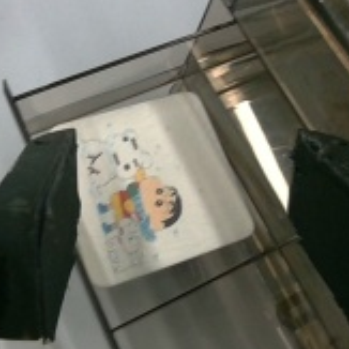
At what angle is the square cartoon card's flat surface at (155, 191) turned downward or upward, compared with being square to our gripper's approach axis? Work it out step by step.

Normal (right, down, forward): x=0.15, y=-0.33, z=-0.93
Fingers: x=-0.06, y=-0.38, z=0.92
Result: up by 42°

